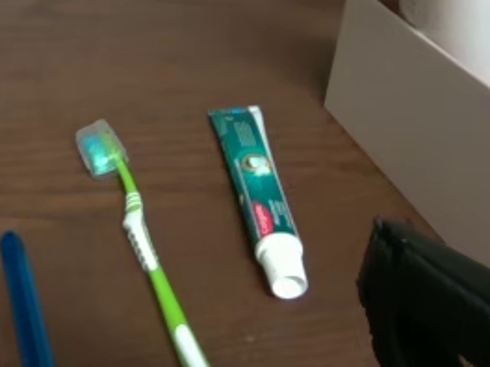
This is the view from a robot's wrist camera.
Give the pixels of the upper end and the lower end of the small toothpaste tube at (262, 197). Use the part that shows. (233, 105) and (293, 297)
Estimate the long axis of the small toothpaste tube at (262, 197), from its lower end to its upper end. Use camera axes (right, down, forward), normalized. x=-0.18, y=-0.70, z=0.70
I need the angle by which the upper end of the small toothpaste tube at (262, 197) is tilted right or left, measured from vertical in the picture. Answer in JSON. {"direction": "left", "degrees": 18}
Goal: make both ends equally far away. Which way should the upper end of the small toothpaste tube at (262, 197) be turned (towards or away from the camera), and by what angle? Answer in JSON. {"turn": "towards", "degrees": 44}
